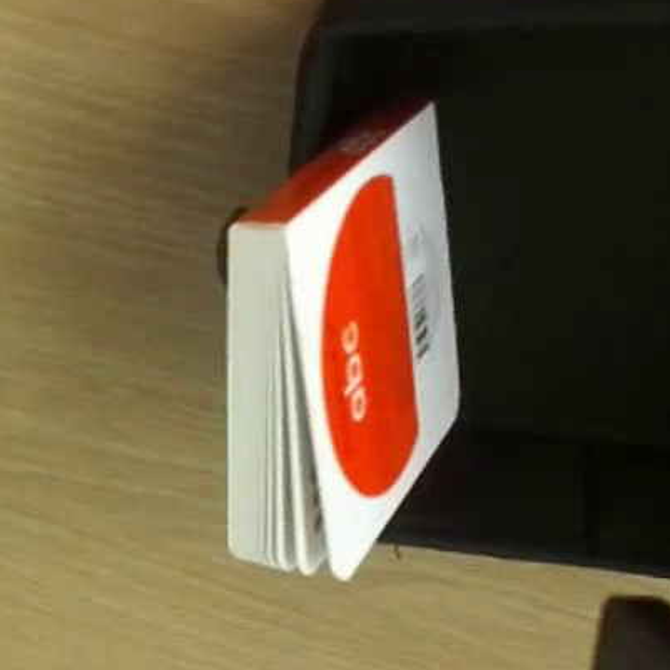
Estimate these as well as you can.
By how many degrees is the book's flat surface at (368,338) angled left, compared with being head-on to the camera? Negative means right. -70
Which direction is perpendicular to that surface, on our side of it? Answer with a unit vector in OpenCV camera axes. x=0.93, y=0.02, z=-0.36
